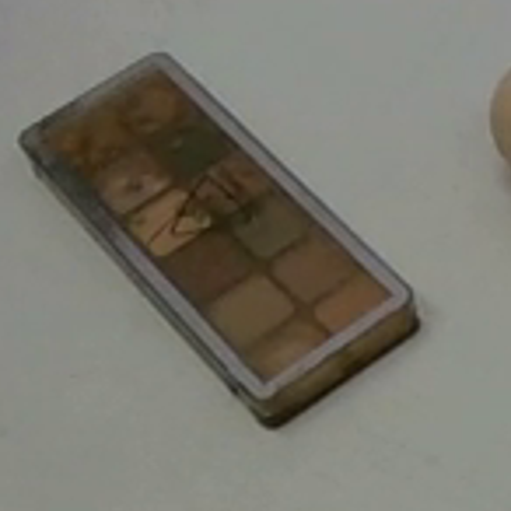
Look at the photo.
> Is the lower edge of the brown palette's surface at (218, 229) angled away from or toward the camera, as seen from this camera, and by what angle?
42° toward.
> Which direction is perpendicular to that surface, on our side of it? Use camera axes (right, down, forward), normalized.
(-0.26, -0.63, -0.73)
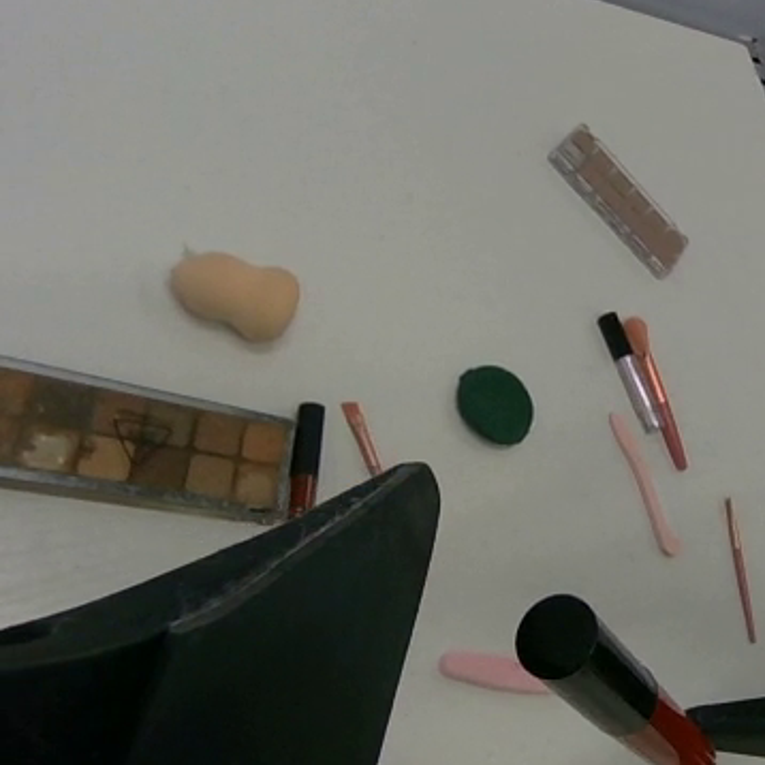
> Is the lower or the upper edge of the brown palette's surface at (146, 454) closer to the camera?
Lower.
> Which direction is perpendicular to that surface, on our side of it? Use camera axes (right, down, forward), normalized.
(0.41, -0.37, -0.83)
